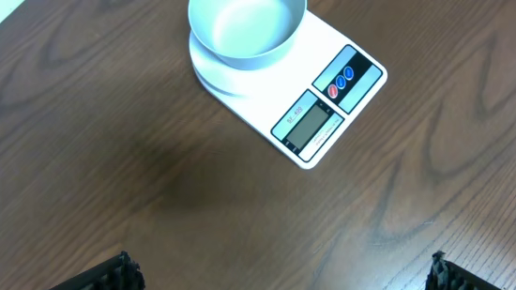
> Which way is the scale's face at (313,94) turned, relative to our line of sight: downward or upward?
up
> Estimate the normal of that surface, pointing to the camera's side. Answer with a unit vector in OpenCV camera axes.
(-0.05, -0.20, -0.98)
